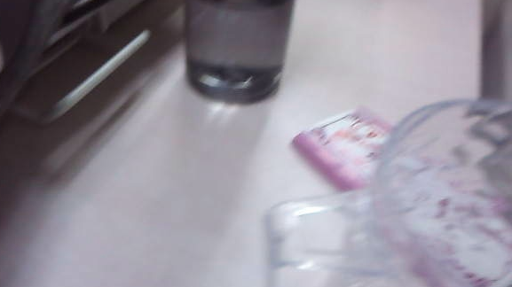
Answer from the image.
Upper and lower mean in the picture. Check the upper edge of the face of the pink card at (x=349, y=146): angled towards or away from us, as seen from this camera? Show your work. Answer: Normal (right, down, forward): [0.11, -0.76, -0.65]
Result: away
